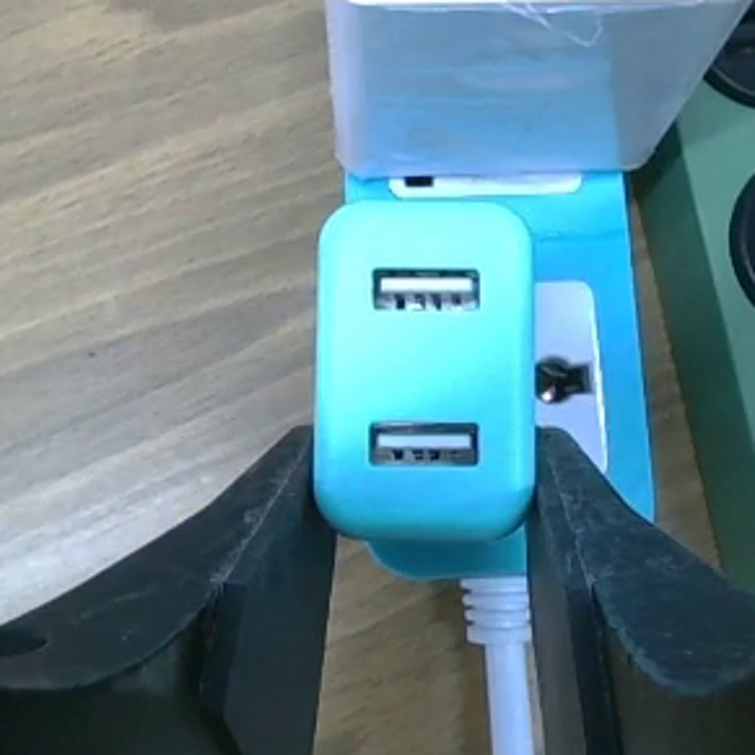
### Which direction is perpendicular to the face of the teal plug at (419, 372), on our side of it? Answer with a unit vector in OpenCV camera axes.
[-0.04, -0.07, -1.00]

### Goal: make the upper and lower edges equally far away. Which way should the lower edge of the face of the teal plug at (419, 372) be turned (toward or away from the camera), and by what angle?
Turn it 4° away from the camera

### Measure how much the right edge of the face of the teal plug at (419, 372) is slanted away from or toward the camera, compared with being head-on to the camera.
0°

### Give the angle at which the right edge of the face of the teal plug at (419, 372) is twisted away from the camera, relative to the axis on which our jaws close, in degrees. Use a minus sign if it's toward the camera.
3

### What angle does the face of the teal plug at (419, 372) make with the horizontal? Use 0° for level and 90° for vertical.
6°

